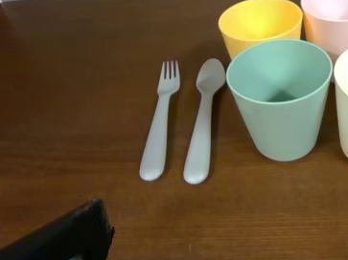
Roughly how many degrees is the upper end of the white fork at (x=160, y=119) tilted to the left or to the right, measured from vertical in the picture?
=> right by 11 degrees
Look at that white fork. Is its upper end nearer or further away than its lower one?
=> further away
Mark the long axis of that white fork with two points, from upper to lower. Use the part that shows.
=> (x=172, y=60) and (x=149, y=180)
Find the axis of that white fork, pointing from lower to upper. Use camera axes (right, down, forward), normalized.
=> [0.10, -0.75, 0.66]
